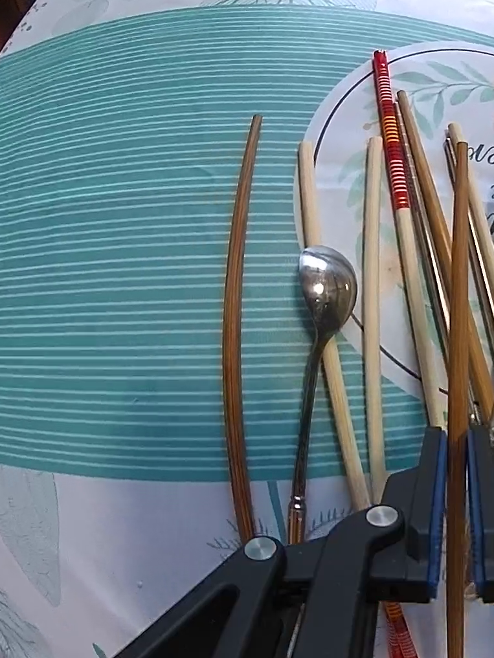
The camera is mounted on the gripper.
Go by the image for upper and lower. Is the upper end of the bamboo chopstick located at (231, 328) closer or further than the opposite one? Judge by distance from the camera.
Further.
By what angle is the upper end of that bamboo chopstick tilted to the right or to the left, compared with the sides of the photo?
To the right by 1°.
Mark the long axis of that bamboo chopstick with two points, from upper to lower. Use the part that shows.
(258, 114) and (249, 543)
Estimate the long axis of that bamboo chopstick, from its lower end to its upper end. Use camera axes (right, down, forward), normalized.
(0.02, -0.99, 0.12)
